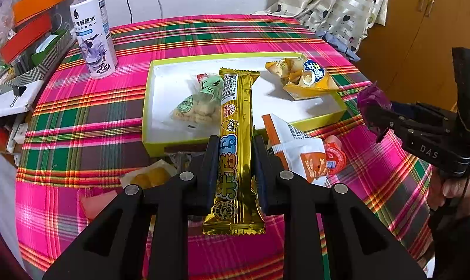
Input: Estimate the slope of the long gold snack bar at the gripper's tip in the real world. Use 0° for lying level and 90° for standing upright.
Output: 12 degrees.
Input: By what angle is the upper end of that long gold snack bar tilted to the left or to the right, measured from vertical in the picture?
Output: 1 degree right.
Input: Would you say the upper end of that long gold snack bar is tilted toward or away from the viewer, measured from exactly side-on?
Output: Away.
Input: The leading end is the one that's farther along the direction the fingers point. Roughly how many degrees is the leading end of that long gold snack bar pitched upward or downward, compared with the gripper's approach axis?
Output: 40 degrees up.
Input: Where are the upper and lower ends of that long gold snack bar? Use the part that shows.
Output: 237,68 and 233,236
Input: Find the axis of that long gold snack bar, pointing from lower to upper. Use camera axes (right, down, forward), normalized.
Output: (0.02, -0.94, 0.35)
